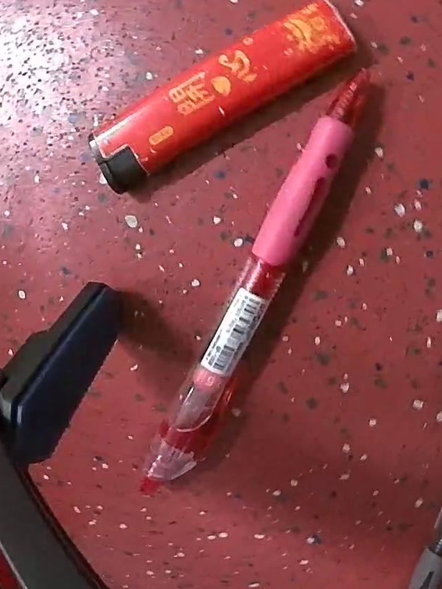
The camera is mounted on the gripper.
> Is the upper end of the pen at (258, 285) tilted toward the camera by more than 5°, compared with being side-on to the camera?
Yep
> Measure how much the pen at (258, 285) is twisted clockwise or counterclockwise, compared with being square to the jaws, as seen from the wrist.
Clockwise by 27°
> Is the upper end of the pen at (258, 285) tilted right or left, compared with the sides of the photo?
Right
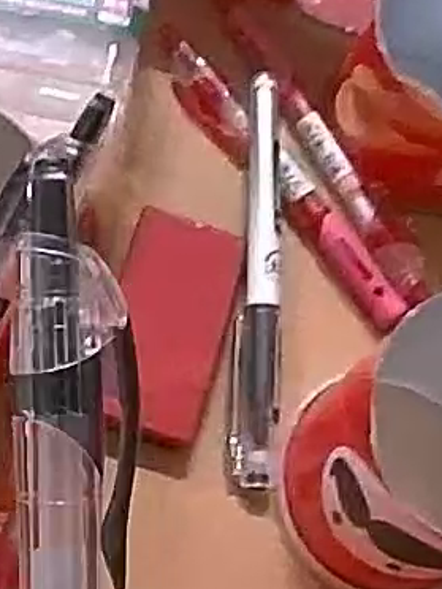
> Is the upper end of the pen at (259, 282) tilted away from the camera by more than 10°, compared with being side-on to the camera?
Yep
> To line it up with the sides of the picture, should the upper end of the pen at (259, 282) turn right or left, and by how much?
Turn it left by 2°
